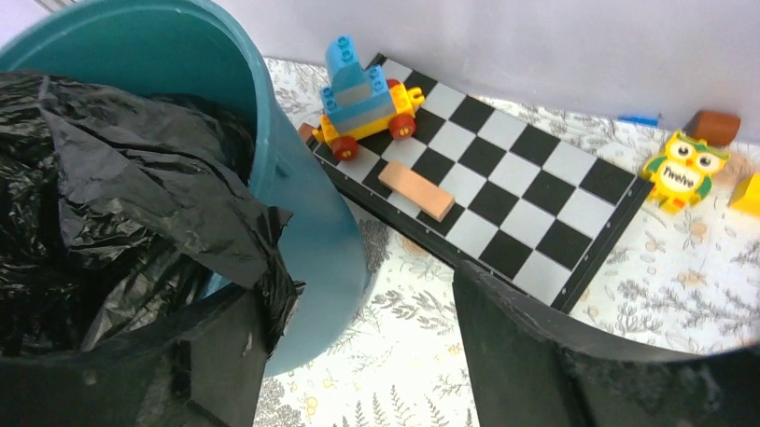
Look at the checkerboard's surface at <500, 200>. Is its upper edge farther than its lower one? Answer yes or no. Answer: Yes.
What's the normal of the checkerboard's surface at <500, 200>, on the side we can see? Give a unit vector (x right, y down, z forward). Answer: x=-0.24, y=-0.33, z=-0.91
